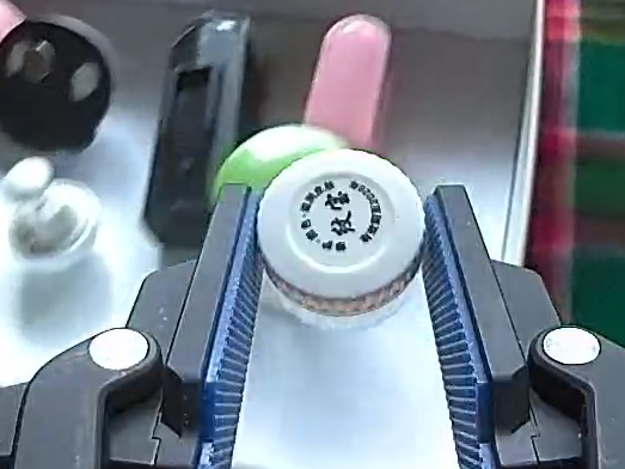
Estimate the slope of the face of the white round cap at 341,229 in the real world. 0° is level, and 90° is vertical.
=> 8 degrees
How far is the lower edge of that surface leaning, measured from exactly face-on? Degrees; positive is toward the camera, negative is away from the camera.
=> 23
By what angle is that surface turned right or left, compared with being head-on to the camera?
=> left by 1 degree
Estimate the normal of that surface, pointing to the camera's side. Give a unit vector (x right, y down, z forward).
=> [-0.05, -0.38, -0.92]
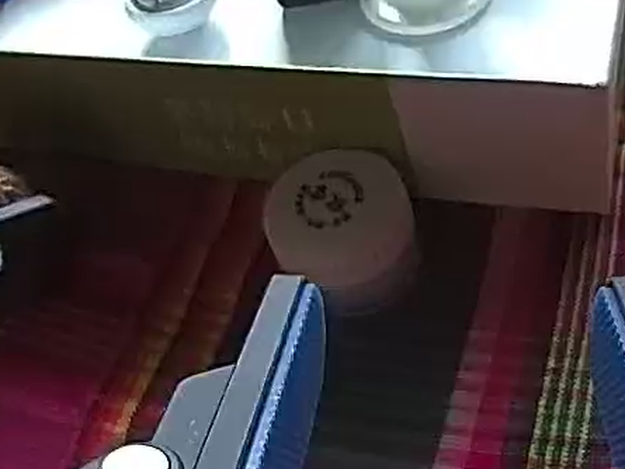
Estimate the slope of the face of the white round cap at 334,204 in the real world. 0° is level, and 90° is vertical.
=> 4 degrees
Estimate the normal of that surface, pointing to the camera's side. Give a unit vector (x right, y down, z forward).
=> [-0.27, -0.51, -0.82]
